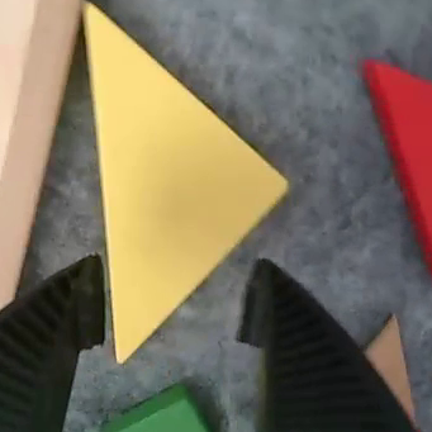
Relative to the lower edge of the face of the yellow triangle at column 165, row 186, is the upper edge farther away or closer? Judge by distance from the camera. closer
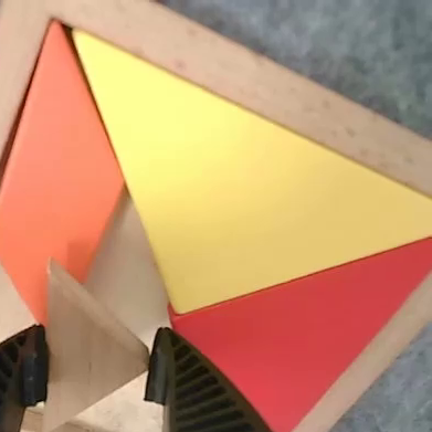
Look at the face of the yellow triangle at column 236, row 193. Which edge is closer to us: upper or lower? upper
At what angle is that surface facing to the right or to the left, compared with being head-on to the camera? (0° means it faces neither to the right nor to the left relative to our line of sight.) 16 deg right
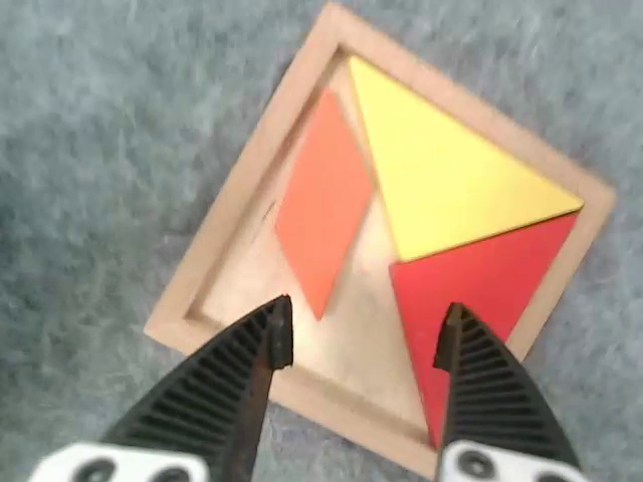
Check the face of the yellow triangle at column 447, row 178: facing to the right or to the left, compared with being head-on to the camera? right
